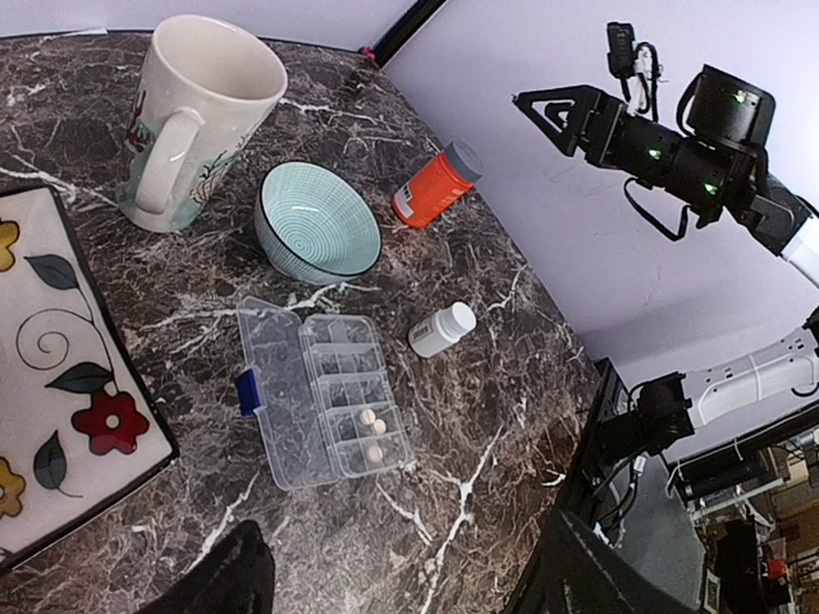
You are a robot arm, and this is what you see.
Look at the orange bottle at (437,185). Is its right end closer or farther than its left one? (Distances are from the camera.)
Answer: closer
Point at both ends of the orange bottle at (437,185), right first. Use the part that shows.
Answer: (474,154) and (399,218)
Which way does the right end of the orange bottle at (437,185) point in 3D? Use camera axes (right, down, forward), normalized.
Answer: (0.66, -0.45, -0.61)
